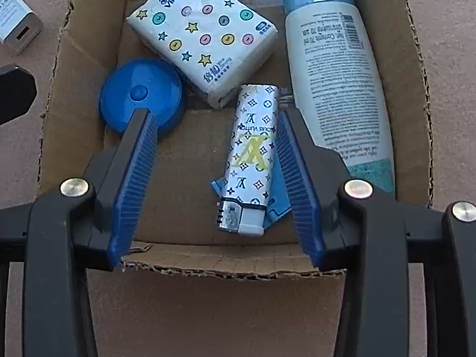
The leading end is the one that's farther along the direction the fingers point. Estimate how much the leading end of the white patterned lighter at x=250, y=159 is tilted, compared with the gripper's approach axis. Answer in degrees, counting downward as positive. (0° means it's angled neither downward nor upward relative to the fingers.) -38
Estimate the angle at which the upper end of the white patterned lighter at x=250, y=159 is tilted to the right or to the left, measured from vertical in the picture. To the right by 7 degrees.
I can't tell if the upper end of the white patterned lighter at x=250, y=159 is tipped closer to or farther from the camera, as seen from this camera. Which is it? Farther from the camera.
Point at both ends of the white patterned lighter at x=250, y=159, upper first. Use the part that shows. x=258, y=83 and x=240, y=234
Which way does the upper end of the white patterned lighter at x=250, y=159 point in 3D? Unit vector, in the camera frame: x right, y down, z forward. (0.12, -0.96, 0.24)
